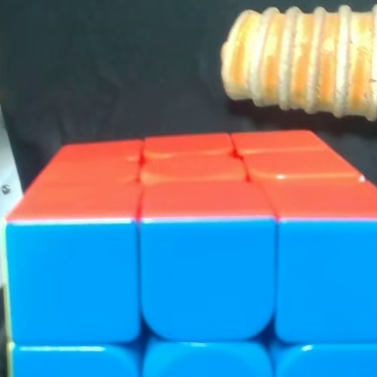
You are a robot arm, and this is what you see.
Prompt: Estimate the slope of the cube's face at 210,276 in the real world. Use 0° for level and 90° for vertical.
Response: 26 degrees

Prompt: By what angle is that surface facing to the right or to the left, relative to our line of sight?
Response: right by 5 degrees

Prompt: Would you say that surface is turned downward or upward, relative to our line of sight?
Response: down

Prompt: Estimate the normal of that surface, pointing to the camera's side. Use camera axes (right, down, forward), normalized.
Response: x=0.05, y=0.29, z=-0.96

